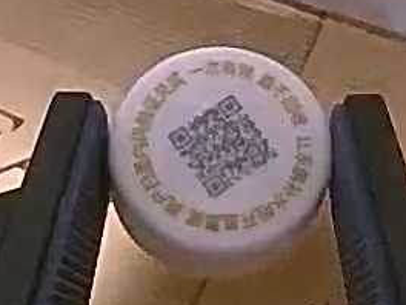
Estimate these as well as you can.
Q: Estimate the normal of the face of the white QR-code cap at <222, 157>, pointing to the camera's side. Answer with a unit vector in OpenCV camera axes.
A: x=-0.10, y=-0.29, z=-0.95
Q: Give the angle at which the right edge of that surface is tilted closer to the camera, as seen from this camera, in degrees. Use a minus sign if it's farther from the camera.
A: 5
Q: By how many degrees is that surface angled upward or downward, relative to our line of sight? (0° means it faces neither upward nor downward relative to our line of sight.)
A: Up by 16°
